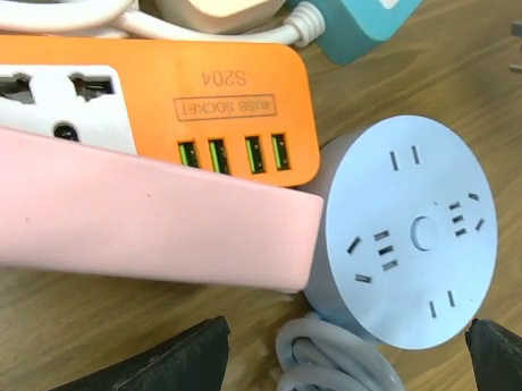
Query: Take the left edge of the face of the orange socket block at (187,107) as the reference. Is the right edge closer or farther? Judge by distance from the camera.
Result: farther
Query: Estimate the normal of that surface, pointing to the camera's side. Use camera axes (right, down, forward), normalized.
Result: [0.32, -0.05, -0.94]
